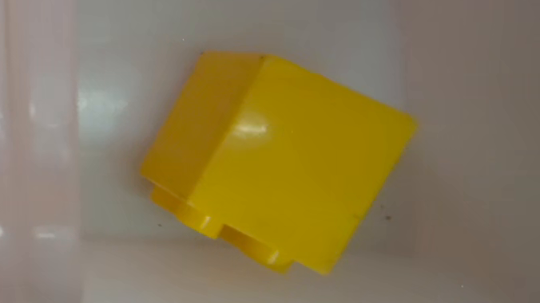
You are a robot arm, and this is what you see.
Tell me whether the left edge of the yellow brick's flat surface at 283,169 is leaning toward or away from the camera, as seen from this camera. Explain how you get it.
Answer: Normal (right, down, forward): x=0.47, y=0.18, z=-0.86
Result: Toward.
